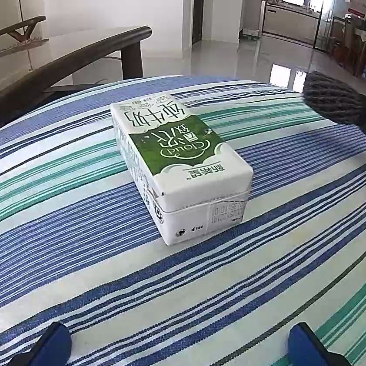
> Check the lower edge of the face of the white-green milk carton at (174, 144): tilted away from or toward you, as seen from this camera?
toward me
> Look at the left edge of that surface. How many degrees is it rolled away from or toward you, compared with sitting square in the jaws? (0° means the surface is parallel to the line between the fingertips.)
away from me by 2 degrees
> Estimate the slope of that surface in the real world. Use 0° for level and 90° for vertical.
3 degrees
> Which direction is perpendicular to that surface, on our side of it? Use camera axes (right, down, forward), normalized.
x=-0.02, y=-0.77, z=-0.64
